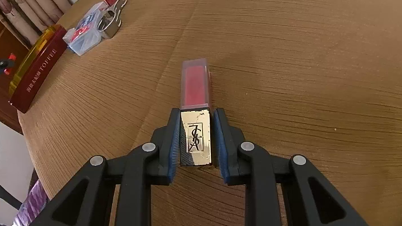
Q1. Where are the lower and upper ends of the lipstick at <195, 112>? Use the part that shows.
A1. <196, 165> and <195, 58>

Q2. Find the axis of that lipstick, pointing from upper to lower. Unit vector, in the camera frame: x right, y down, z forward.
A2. (0.02, 0.91, -0.42)

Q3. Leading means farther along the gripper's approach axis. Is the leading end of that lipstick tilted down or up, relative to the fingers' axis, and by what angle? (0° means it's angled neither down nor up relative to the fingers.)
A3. Up by 36°

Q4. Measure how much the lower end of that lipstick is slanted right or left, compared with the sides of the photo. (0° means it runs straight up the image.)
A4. 0°

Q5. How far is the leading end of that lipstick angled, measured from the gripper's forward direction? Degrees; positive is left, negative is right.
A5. 0

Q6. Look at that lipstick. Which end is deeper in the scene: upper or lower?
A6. The upper end

